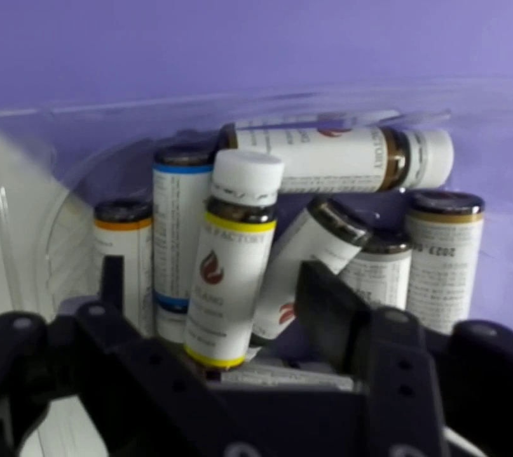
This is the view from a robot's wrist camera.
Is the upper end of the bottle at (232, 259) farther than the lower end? Nope.
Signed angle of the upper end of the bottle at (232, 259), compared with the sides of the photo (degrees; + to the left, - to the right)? -12
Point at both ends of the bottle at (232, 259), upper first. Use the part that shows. (254, 152) and (210, 368)
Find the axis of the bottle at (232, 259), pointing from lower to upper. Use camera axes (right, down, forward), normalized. [0.19, -0.93, -0.31]
